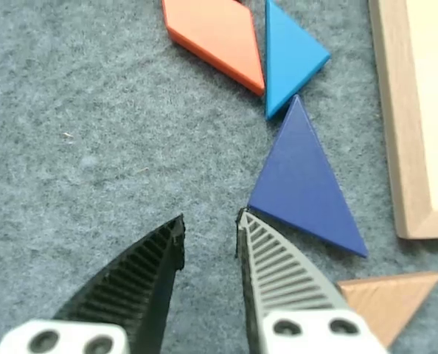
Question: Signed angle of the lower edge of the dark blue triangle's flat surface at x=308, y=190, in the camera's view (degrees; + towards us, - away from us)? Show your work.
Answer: Normal (right, down, forward): (-0.07, -0.11, -0.99)
Result: 4

